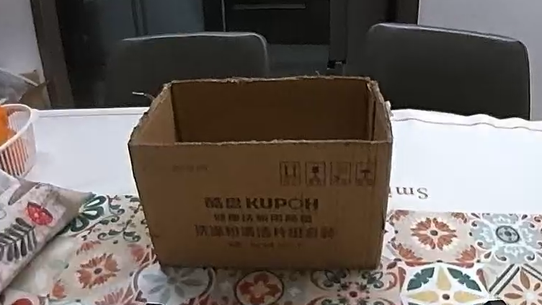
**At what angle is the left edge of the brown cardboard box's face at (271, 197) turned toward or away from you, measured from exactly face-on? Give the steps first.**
Normal (right, down, forward): (-0.10, 0.52, -0.85)
Result: Away from me by 7 degrees.

